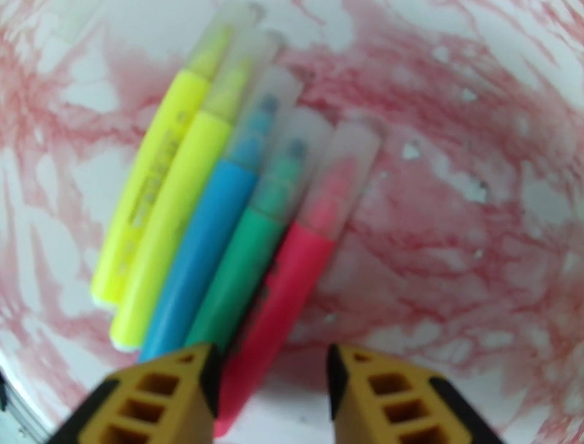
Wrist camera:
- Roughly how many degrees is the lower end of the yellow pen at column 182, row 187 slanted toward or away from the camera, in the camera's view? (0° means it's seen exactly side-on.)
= 5 deg away
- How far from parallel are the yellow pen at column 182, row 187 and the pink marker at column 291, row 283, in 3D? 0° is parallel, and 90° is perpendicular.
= 2 deg
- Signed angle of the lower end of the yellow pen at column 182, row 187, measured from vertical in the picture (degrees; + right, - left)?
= -23
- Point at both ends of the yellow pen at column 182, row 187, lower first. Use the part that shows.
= column 125, row 352 and column 263, row 29
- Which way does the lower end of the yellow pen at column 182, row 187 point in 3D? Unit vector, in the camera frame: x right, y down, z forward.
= [-0.41, 0.91, 0.02]
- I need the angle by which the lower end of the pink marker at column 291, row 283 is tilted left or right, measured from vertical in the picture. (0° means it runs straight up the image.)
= 27 deg left
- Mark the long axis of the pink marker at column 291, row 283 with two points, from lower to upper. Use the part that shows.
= column 209, row 431 and column 366, row 124
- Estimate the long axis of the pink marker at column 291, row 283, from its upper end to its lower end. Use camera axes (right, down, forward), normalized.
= [-0.44, 0.90, -0.01]
